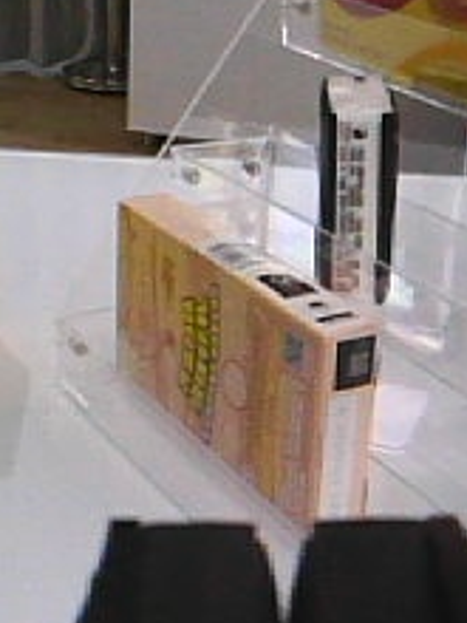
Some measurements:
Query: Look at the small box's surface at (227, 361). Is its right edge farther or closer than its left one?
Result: Closer
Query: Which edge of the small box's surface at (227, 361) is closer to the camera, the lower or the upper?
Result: Upper
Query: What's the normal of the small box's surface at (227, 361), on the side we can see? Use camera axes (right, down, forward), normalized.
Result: [-0.86, 0.14, -0.49]
